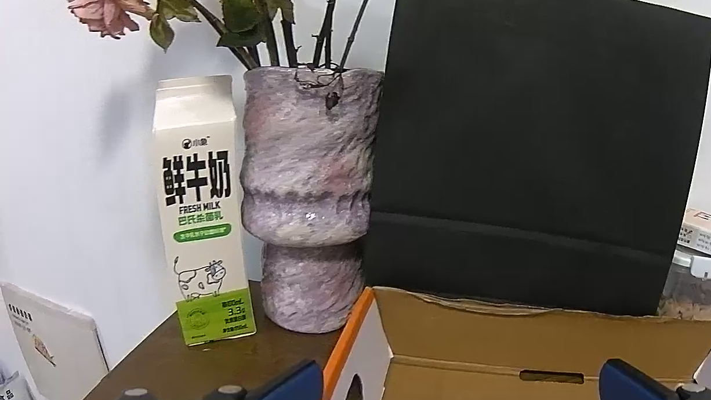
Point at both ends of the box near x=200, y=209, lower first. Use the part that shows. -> x=220, y=340 and x=196, y=77
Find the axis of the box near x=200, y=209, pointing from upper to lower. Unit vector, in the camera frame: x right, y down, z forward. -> (0.00, 0.97, 0.24)
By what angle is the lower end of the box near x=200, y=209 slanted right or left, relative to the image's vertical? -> 5° right
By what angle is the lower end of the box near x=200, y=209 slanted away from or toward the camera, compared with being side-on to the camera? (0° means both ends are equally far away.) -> 15° away
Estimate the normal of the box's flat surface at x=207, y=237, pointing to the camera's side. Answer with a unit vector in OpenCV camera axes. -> (0.35, 0.25, -0.90)
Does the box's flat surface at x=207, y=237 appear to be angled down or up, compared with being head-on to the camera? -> down
